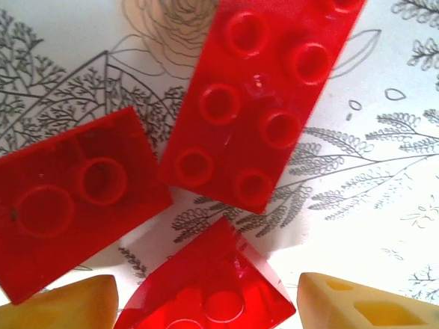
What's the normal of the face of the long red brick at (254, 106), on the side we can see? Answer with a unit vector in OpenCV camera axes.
x=0.12, y=0.27, z=-0.95
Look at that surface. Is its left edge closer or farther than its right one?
closer
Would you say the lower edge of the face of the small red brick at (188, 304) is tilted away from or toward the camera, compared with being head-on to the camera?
away
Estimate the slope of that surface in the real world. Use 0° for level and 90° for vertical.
4°
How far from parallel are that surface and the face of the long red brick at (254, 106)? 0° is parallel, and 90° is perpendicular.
5°
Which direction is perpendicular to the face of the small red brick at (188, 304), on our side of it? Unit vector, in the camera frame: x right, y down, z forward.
x=0.15, y=0.19, z=-0.97
